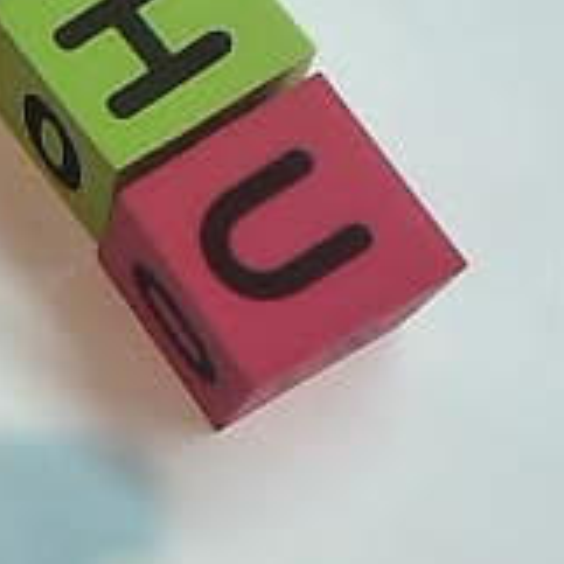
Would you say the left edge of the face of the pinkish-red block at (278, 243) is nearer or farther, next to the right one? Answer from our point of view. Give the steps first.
Normal (right, down, forward): [0.18, -0.29, -0.94]
Result: nearer
